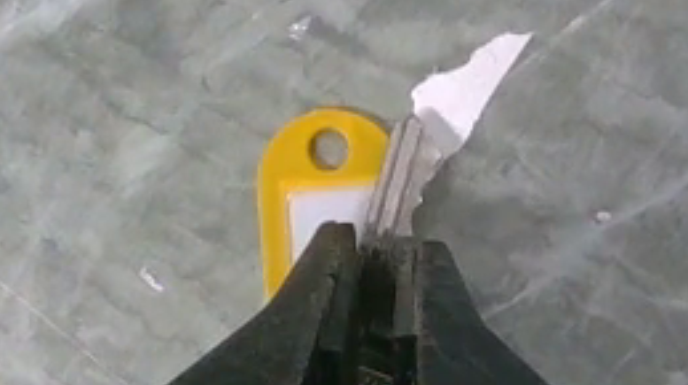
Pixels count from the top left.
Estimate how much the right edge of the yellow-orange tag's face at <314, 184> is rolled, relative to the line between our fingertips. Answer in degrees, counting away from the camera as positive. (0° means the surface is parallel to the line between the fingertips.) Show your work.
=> Normal (right, down, forward): [-0.16, 0.00, -0.99]
Line between the fingertips: [1.00, 0.01, -0.08]
Result: -5
